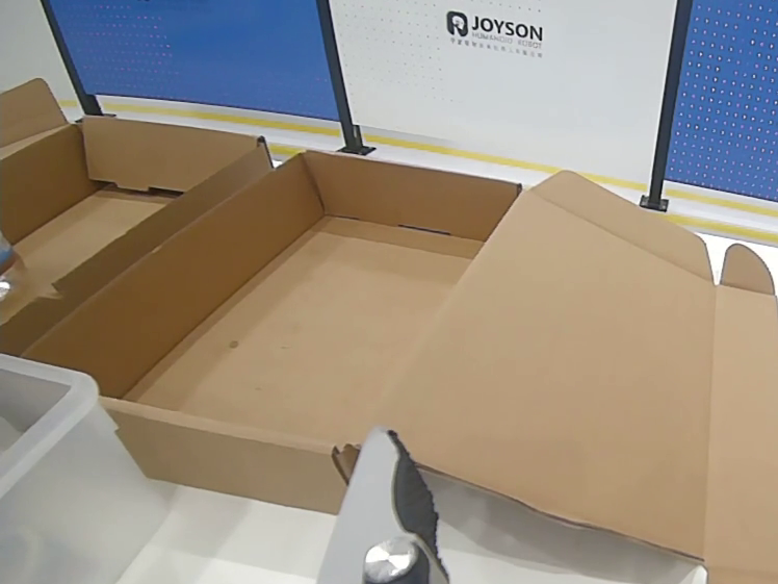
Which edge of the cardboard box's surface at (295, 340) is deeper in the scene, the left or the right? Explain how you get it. Normal (right, down, forward): x=-0.18, y=-0.80, z=-0.57
Result: Left.
